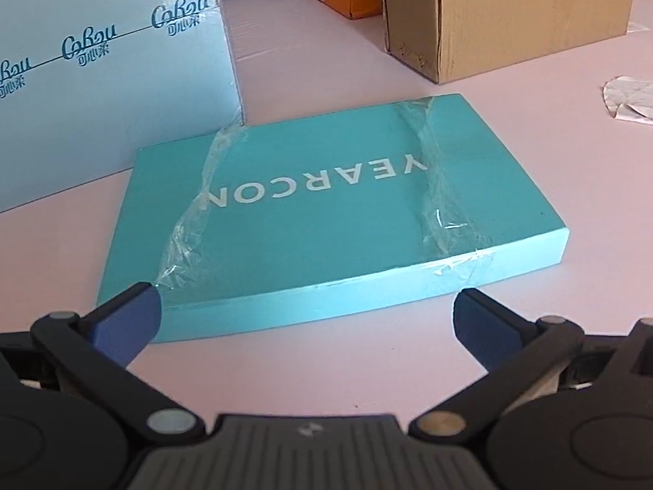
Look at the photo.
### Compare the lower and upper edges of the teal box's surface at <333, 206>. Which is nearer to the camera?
lower

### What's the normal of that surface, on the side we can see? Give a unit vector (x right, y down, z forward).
(-0.10, -0.70, -0.71)

